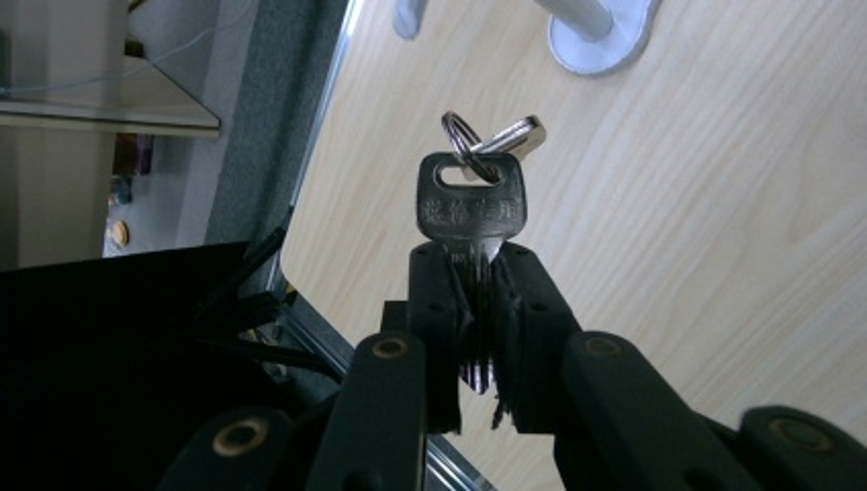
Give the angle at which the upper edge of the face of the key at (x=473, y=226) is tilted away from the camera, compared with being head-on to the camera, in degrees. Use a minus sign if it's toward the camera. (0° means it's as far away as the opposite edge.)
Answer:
4
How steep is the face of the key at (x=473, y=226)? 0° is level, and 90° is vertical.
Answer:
32°
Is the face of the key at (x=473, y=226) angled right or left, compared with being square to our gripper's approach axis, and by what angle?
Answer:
2° left
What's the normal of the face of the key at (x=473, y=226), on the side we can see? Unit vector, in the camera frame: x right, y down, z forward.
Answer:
x=-0.03, y=-0.03, z=-1.00
